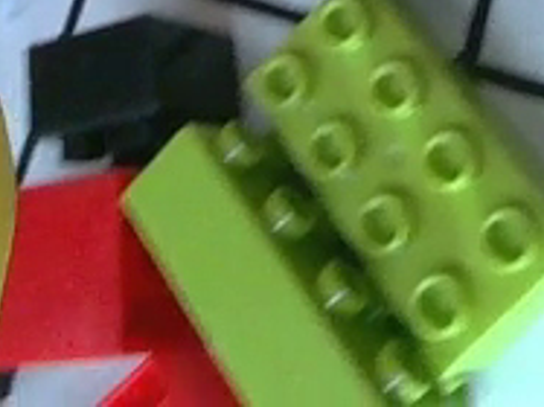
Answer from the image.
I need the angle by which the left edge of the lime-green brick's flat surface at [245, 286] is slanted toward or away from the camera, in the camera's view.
32° away
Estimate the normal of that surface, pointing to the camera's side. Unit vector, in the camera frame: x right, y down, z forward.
x=-0.51, y=-0.03, z=-0.86
